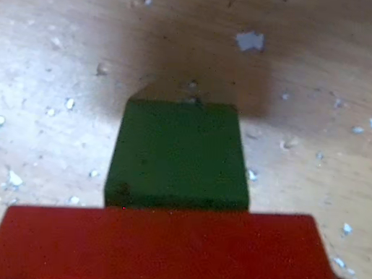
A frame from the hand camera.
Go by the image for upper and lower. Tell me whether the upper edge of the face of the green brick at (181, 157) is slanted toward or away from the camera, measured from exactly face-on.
away
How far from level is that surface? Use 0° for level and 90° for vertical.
89 deg
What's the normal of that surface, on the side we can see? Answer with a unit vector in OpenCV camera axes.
(0.04, -0.86, -0.51)
